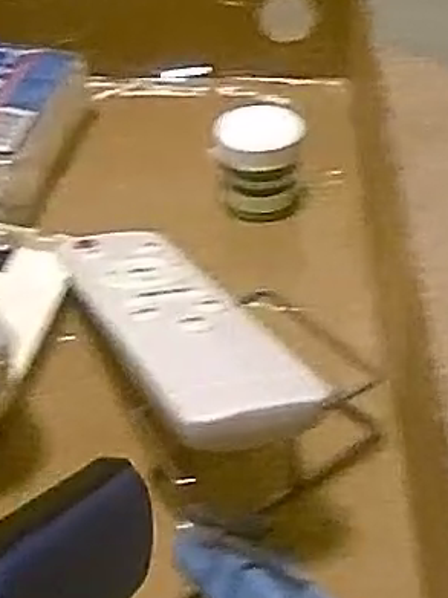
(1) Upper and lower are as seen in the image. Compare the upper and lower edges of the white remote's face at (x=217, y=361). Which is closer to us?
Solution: lower
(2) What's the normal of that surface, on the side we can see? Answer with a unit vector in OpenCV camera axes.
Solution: x=-0.04, y=-0.91, z=-0.41
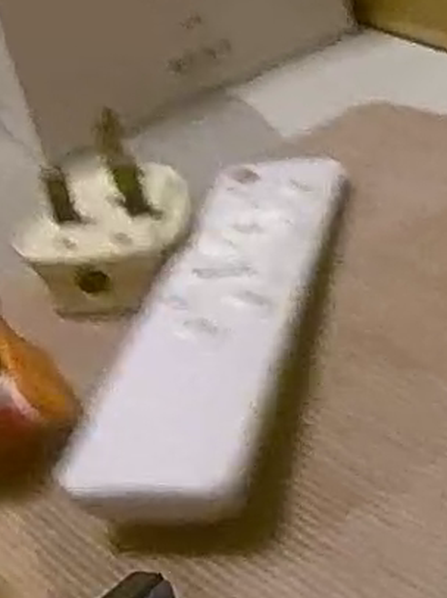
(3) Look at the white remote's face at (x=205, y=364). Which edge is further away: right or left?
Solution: left
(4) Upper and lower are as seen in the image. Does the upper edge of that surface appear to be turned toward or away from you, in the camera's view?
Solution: away
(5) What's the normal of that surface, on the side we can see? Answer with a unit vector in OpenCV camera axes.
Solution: x=-0.22, y=-0.82, z=-0.52
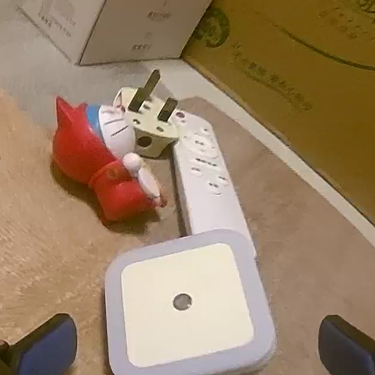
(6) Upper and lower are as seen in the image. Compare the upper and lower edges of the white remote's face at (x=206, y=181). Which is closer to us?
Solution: lower
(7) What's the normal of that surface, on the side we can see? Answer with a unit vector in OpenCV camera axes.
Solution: x=0.43, y=-0.72, z=-0.54
